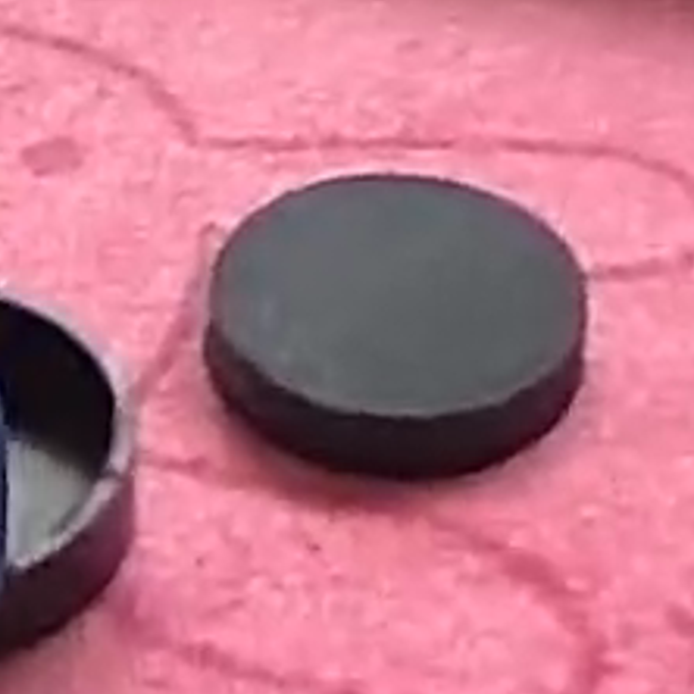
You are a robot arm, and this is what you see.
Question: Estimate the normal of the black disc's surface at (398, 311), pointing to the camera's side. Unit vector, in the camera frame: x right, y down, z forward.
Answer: (0.02, -0.75, -0.66)

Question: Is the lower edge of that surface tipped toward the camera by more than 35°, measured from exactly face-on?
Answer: Yes.

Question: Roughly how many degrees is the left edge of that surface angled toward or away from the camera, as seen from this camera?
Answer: Toward by 3°.

